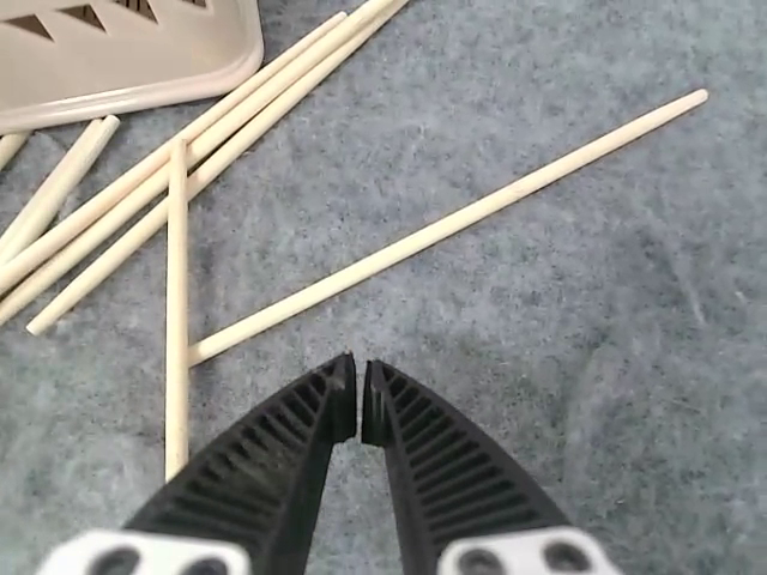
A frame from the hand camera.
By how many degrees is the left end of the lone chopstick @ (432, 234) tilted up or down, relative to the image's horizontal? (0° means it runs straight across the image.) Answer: Down by 27°.
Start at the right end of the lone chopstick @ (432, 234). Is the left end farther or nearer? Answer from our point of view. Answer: Nearer.
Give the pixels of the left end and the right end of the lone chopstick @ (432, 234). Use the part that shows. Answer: (187, 359) and (707, 93)
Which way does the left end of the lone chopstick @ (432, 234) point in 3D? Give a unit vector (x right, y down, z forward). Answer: (-0.88, 0.46, -0.14)
